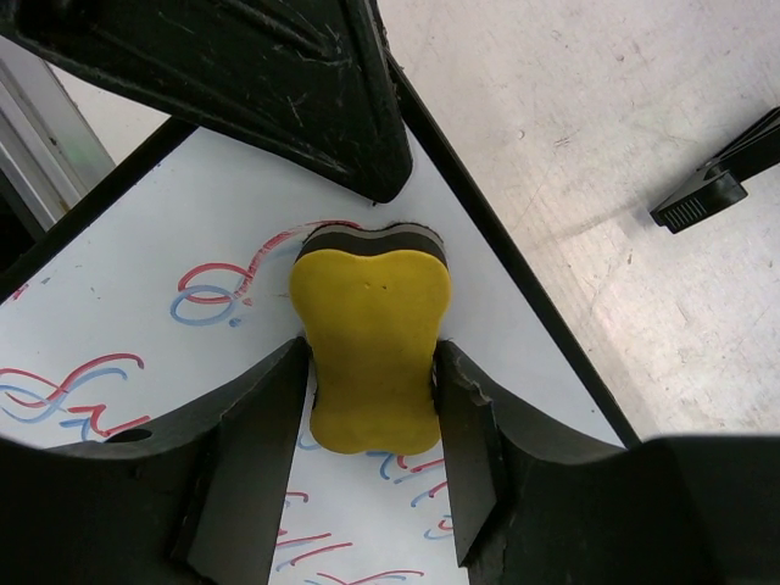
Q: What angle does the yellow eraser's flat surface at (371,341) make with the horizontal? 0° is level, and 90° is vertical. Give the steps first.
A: Normal (right, down, forward): x=0.00, y=0.47, z=-0.88
Up: x=-0.14, y=0.12, z=-0.98
Result: 22 degrees
